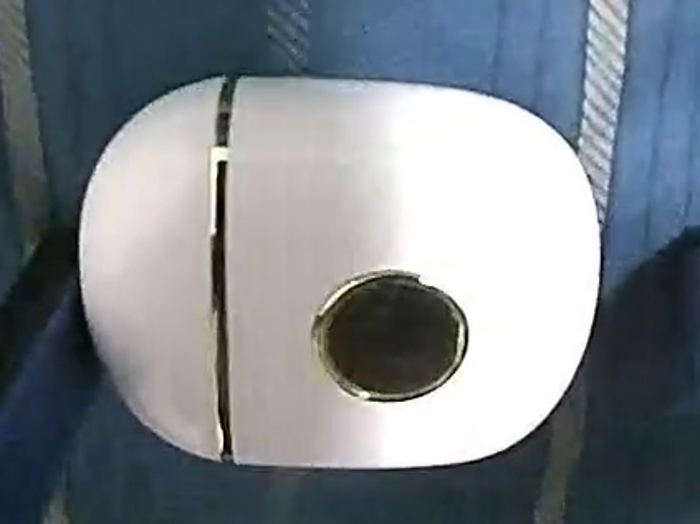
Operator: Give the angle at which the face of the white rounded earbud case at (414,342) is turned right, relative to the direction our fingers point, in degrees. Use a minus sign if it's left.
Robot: 3
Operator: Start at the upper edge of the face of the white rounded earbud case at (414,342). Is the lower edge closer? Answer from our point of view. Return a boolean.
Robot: False
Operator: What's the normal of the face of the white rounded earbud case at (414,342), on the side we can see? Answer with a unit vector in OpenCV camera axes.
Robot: [0.02, 0.43, -0.90]
